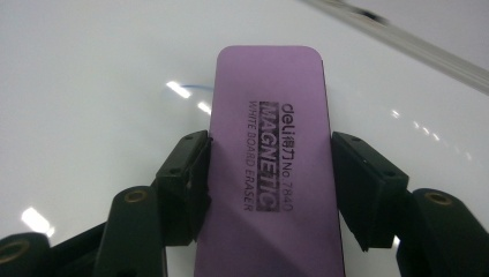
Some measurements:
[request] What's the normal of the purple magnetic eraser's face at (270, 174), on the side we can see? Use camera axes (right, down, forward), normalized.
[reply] [-0.05, -0.36, -0.93]
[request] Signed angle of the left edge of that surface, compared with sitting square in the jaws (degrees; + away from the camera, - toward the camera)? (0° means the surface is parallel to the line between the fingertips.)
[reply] 3
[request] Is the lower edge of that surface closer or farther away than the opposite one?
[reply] Closer
